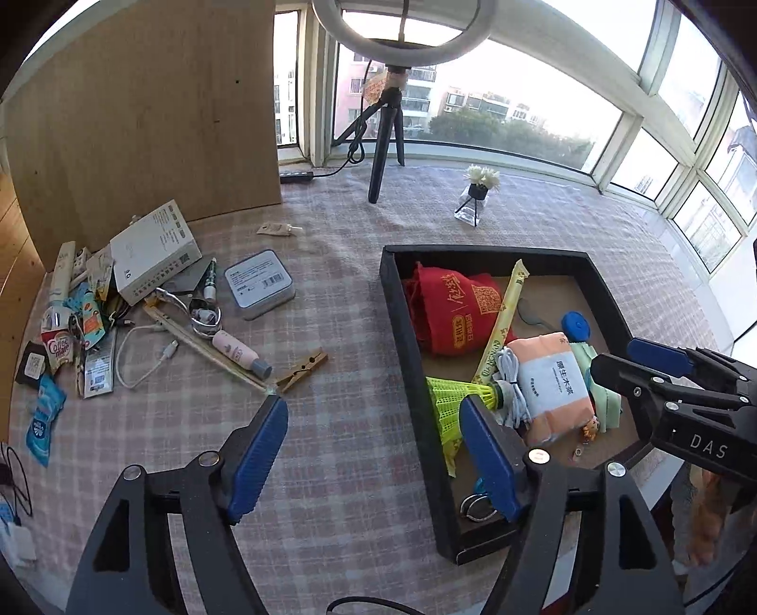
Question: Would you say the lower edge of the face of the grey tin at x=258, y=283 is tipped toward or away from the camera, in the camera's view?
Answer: Toward

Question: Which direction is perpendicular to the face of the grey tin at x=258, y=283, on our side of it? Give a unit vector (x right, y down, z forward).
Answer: [0.13, -0.55, -0.82]

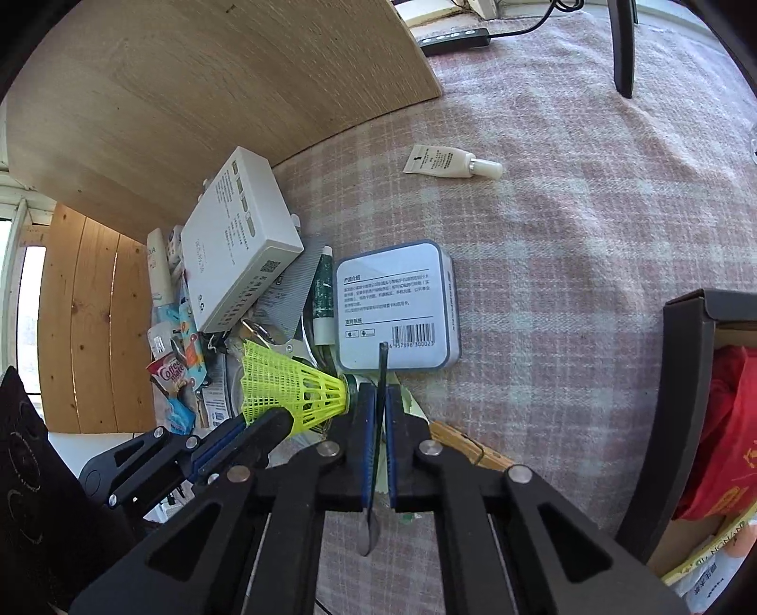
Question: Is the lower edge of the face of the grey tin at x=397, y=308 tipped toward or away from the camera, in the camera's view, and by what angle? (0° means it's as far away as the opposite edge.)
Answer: Toward by 6°

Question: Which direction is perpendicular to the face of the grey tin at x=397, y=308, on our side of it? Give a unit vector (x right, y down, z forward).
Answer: [-0.49, -0.10, -0.87]

